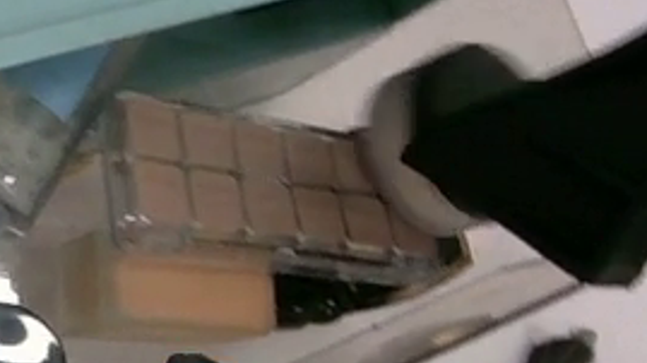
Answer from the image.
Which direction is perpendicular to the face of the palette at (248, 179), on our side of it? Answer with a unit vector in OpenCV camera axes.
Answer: x=0.61, y=-0.48, z=-0.63
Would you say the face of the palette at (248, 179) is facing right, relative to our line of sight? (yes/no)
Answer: Yes.
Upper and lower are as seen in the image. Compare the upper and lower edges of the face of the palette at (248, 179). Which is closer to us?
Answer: The lower edge.
